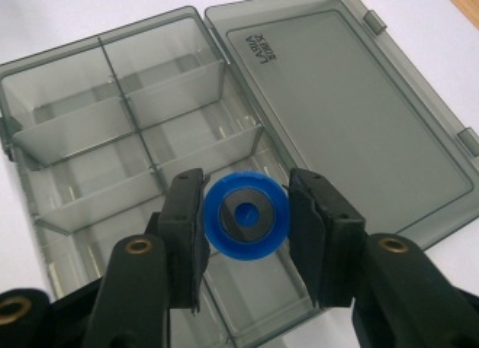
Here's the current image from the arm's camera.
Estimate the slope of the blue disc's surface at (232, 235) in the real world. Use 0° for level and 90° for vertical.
24°.
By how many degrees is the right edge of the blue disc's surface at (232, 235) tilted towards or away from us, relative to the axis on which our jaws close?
Away from us by 1°.
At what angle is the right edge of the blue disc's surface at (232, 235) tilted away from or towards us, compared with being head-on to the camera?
Away from us by 4°.
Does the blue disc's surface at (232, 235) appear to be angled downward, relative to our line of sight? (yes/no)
Yes.
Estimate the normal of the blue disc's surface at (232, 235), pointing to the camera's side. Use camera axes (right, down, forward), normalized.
x=0.09, y=0.08, z=-0.99
